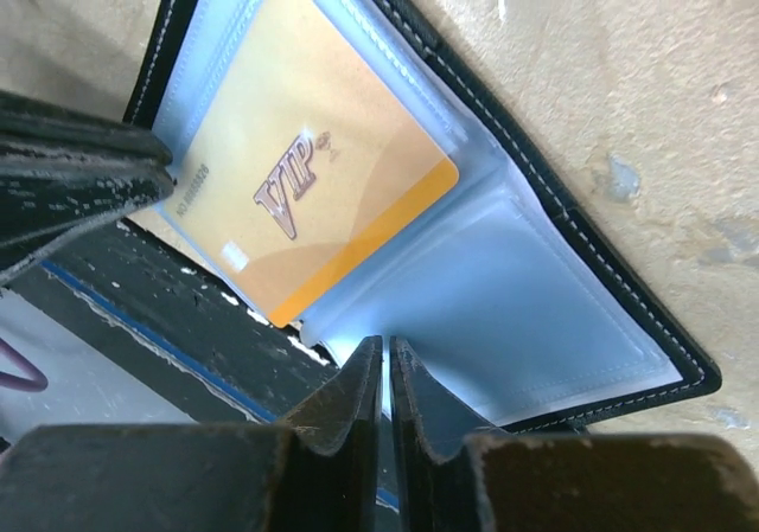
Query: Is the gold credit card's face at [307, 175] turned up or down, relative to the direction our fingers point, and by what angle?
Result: 15 deg up.
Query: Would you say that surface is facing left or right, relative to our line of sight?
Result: Left.
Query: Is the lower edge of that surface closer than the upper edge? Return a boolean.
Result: False
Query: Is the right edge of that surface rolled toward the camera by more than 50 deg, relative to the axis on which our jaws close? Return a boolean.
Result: False
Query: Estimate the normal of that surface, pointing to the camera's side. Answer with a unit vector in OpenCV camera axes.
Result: [-0.45, 0.48, -0.75]
